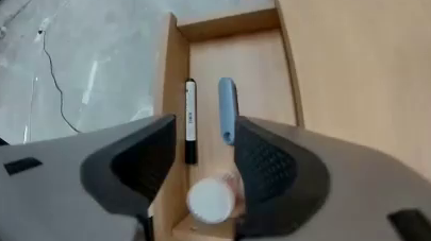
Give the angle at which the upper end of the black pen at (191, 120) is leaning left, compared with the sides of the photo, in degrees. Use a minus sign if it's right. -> 0
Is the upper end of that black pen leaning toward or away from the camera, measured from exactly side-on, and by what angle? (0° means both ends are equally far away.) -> 3 degrees toward the camera
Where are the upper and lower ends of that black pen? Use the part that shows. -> (191, 79) and (191, 165)
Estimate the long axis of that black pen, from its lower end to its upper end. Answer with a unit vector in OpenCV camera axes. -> [-0.03, -1.00, -0.04]
